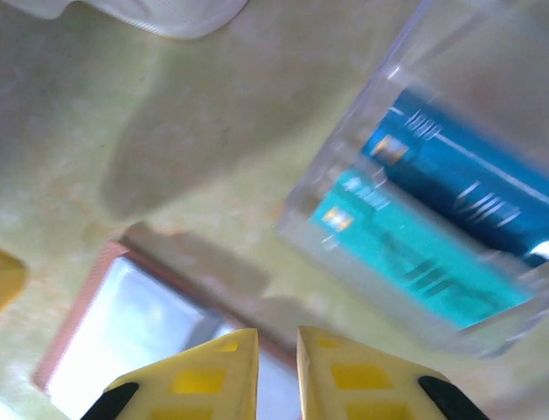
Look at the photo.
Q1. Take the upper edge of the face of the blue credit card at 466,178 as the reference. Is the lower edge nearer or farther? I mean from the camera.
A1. farther

